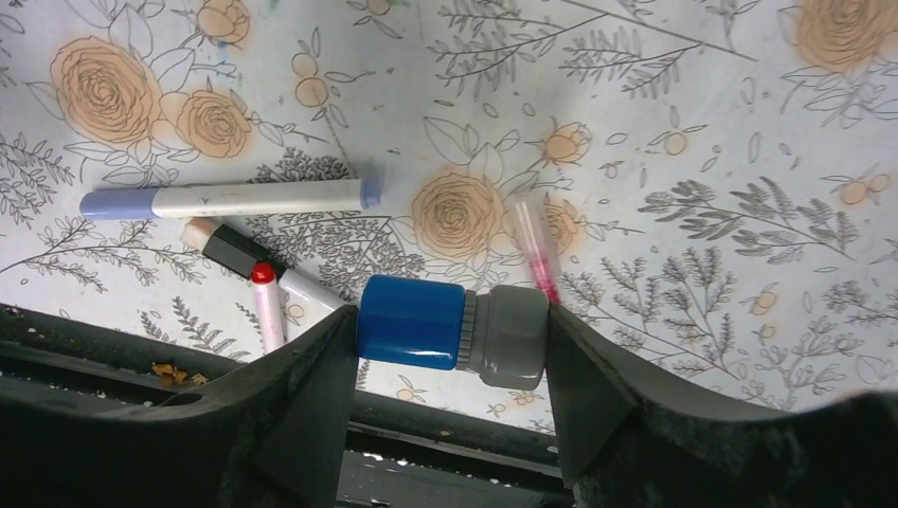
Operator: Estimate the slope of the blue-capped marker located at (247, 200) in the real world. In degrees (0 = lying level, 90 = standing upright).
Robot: 0 deg.
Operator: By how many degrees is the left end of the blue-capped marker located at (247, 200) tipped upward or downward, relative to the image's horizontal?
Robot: 3 deg downward.
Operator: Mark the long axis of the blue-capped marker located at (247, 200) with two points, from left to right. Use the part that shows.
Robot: (80, 208) and (380, 193)
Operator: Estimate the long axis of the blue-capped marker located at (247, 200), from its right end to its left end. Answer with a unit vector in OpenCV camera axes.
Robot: [-1.00, 0.05, -0.01]
